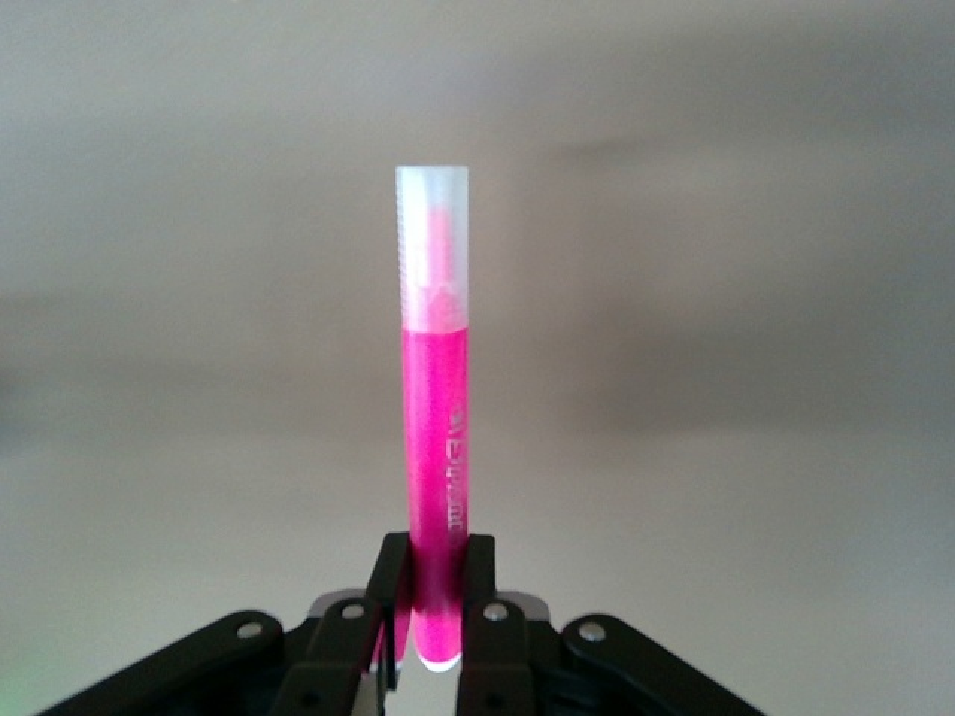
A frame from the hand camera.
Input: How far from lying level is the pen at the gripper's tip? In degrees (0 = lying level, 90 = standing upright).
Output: 18 deg
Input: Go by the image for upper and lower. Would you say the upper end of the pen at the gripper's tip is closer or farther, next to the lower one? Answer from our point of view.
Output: closer
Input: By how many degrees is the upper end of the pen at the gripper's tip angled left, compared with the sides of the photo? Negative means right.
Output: 1
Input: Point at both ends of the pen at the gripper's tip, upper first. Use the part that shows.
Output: 432,166 and 439,670
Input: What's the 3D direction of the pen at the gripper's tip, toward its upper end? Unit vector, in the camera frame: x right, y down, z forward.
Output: x=0.00, y=-0.97, z=-0.24
